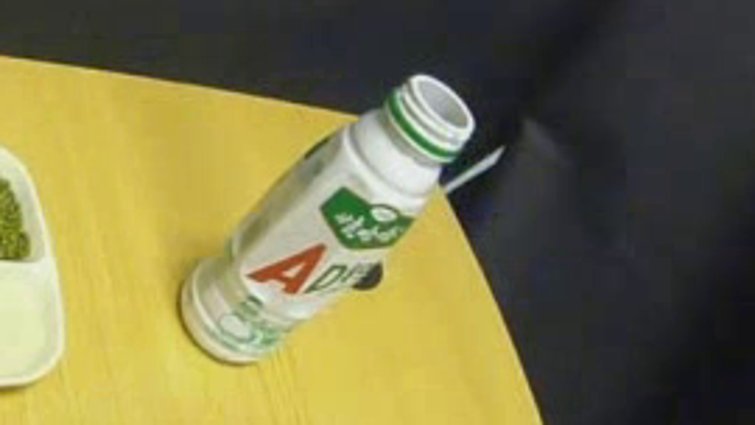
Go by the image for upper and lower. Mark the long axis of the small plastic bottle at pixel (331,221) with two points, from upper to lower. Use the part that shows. (450,90) and (203,348)
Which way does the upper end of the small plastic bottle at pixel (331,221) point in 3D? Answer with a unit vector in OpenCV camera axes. x=0.61, y=-0.66, z=-0.45
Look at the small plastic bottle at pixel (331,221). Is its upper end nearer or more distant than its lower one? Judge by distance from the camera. nearer
